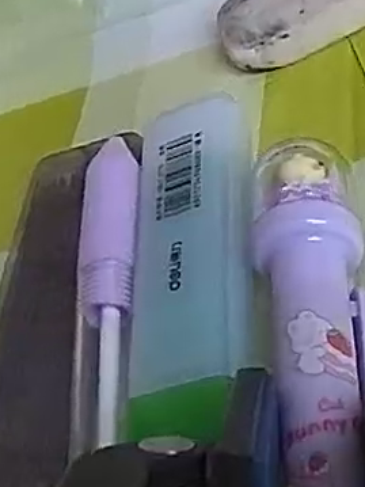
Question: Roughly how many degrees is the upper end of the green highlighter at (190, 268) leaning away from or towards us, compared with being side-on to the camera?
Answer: Away by 41°.

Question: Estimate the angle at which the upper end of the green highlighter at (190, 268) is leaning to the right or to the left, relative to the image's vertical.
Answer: Right by 1°.

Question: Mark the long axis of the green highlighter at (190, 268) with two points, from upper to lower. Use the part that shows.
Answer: (194, 92) and (189, 443)

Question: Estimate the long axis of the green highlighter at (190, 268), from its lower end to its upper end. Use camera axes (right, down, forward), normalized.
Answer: (0.02, -0.75, 0.66)

